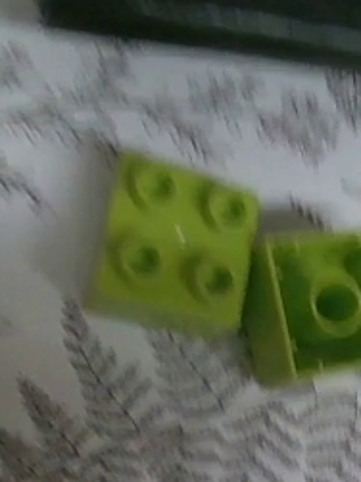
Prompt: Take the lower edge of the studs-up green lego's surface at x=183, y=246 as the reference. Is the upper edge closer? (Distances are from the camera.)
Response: no

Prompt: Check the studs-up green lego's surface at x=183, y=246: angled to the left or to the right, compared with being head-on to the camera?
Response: right

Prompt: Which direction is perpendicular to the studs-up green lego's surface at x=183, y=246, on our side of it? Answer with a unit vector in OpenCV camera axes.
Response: [0.23, -0.26, -0.94]

